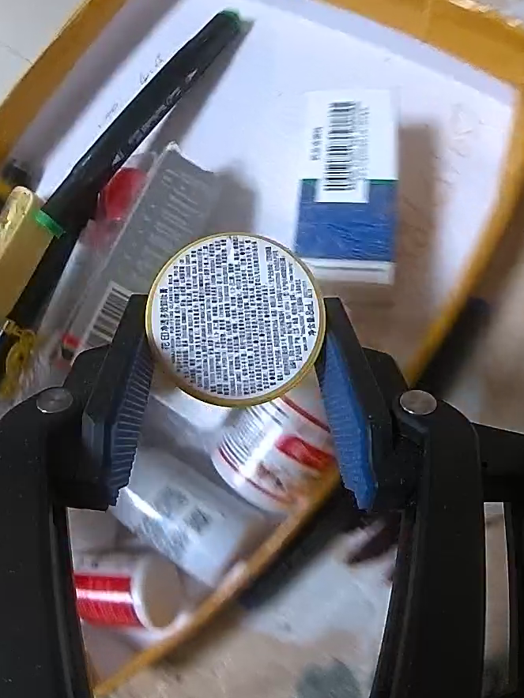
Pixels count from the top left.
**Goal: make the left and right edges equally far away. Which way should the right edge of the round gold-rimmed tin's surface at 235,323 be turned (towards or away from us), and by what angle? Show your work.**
Normal (right, down, forward): x=0.09, y=-0.14, z=-0.99
Result: Turn it 2 deg towards us.

